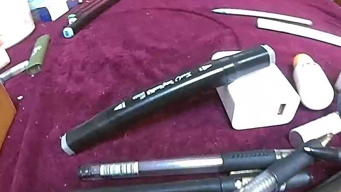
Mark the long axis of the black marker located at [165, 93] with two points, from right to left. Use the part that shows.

[273, 51] and [62, 148]

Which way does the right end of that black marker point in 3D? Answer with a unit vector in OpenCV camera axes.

x=0.91, y=-0.42, z=0.03

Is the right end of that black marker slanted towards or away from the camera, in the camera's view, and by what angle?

1 degree away from the camera.

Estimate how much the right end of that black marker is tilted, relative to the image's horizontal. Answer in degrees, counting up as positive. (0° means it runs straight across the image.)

25

